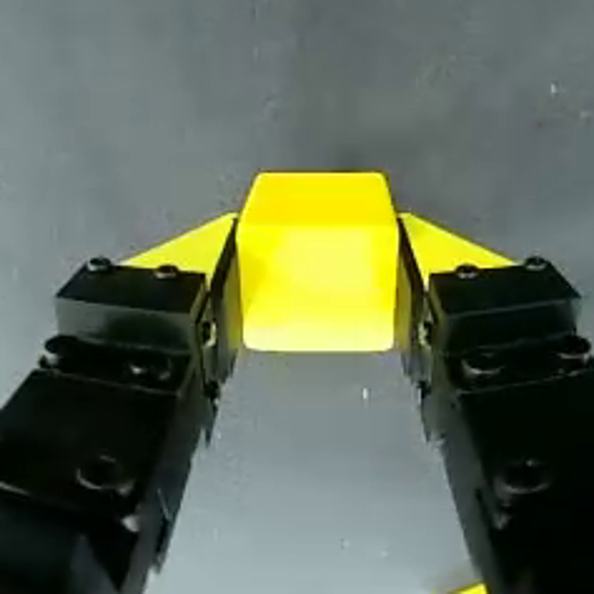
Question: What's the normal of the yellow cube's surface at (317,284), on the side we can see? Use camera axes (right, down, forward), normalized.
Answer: x=-0.07, y=0.49, z=-0.87

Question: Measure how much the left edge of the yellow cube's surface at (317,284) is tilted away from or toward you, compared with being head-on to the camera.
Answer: 2 degrees away

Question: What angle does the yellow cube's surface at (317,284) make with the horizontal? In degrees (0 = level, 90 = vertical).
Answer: 5 degrees

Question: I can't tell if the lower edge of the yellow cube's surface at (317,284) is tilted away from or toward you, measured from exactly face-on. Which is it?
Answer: away

